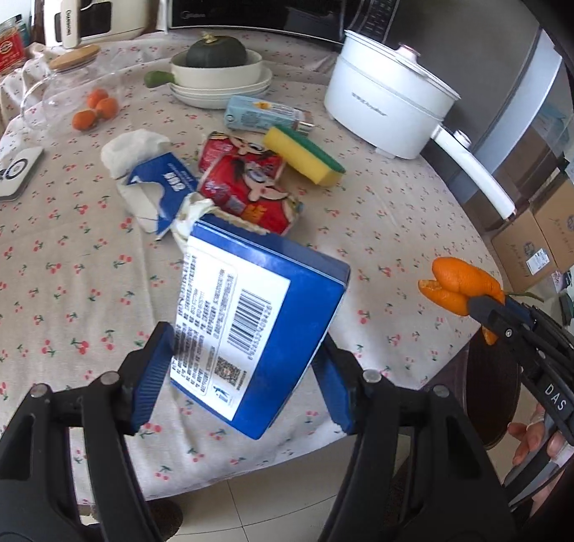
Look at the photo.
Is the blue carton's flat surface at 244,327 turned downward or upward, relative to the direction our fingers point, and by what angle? Downward by 1°
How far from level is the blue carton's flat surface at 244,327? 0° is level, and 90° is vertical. 54°
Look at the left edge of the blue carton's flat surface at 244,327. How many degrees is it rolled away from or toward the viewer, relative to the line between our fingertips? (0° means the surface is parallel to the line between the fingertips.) Away from the viewer by 28°
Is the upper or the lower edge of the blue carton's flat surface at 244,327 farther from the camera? The lower edge
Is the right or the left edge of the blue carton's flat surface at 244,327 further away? The left edge
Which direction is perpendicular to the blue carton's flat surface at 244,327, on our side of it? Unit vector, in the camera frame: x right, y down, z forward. (-0.29, 0.28, -0.92)
